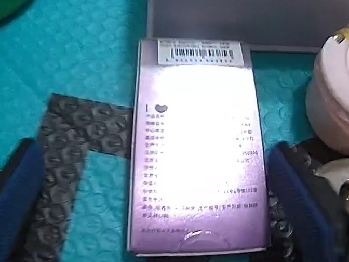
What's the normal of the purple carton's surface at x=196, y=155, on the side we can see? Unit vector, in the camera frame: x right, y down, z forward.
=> (0.07, -0.35, -0.94)
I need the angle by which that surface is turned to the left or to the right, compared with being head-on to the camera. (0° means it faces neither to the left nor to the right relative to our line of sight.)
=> 8° to the right.
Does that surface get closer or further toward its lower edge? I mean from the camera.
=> Closer.
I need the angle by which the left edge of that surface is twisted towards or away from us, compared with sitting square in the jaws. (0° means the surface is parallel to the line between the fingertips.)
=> 0°.
